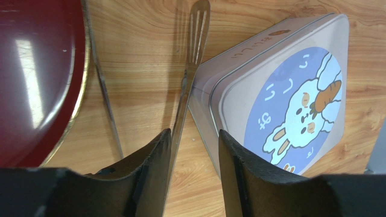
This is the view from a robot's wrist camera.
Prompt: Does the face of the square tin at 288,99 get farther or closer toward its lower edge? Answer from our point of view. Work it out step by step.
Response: Normal (right, down, forward): [0.46, 0.30, -0.83]
Result: farther

